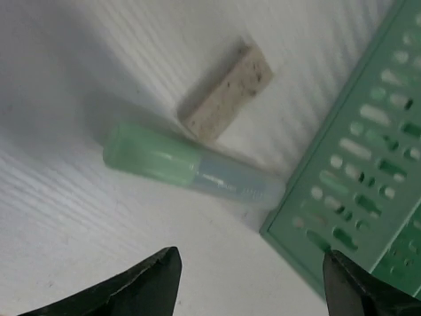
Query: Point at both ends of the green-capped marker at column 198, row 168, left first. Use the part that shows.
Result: column 106, row 138 and column 282, row 196
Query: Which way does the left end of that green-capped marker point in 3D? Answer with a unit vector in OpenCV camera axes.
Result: [-0.78, -0.28, -0.57]
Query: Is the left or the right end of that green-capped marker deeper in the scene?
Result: right
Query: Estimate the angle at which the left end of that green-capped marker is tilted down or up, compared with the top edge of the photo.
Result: up by 18 degrees
